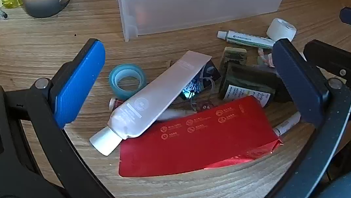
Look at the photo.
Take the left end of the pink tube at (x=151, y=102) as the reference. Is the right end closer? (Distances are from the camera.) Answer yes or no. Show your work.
Ends: right (x=204, y=50); left (x=94, y=148)
Axis, left to right (right, down, forward): (0.67, -0.70, 0.25)
Result: no

